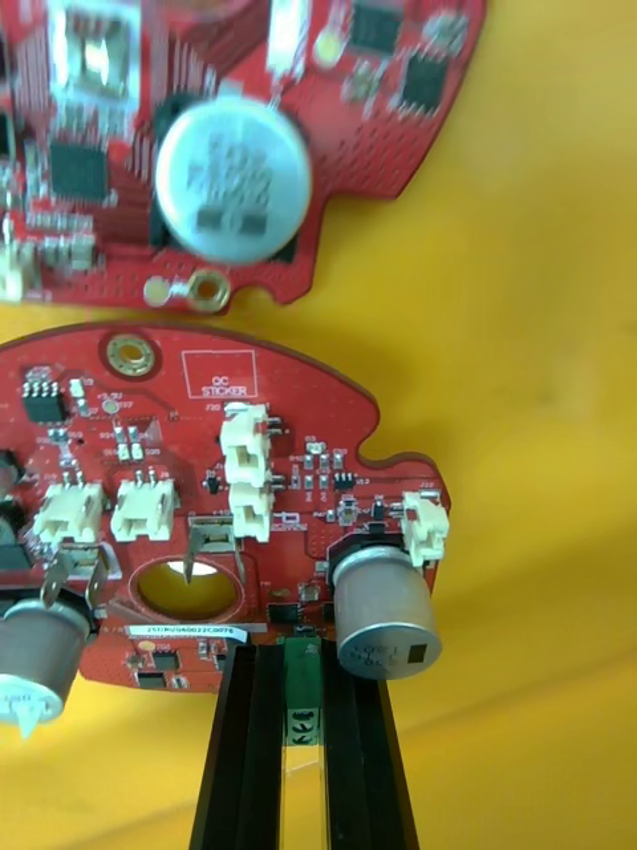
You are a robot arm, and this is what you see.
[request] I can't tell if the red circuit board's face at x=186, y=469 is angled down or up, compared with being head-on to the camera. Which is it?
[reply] down
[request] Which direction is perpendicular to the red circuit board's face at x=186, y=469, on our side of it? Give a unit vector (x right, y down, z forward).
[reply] [0.08, 0.54, -0.84]
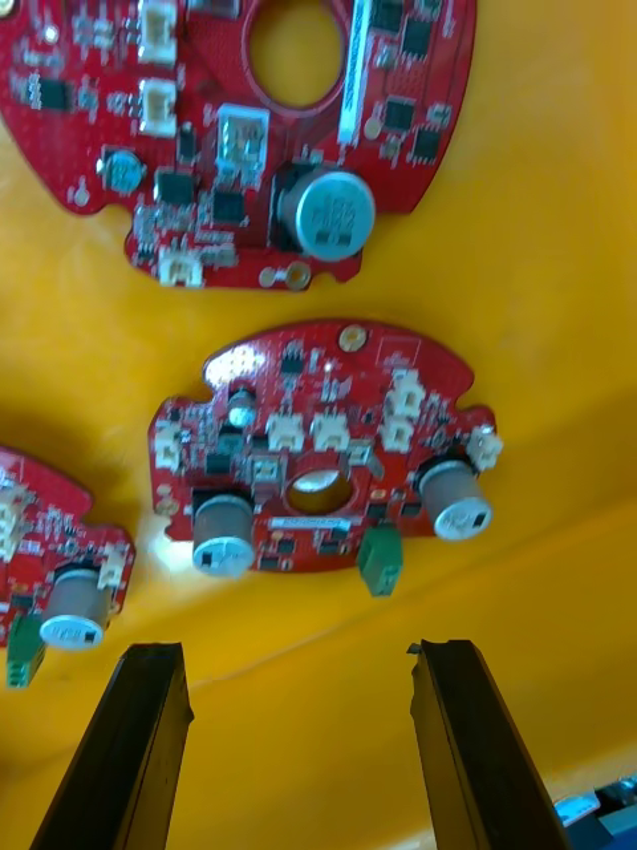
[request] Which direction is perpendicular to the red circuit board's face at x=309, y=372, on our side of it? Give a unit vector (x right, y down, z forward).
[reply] [0.16, 0.63, -0.76]
